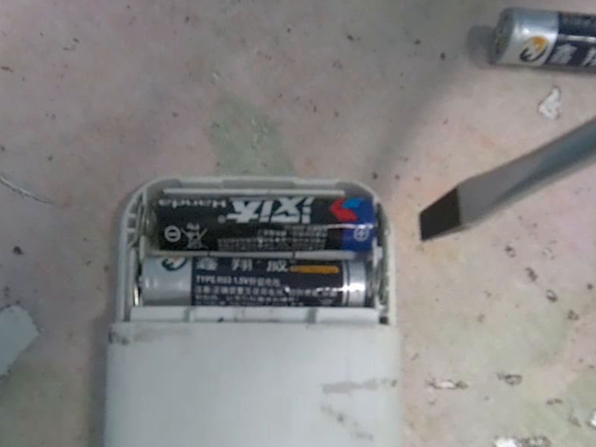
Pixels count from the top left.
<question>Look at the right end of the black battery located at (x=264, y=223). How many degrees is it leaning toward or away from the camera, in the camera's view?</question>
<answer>2 deg away</answer>
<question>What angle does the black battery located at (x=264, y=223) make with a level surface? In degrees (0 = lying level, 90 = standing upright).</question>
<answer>1 deg</answer>
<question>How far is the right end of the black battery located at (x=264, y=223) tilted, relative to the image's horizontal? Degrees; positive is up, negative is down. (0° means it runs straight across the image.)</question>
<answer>-2</answer>
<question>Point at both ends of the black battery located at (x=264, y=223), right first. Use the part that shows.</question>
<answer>(x=376, y=227) and (x=153, y=219)</answer>
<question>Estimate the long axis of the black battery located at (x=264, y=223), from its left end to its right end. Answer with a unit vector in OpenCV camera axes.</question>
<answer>(0.99, 0.04, 0.09)</answer>
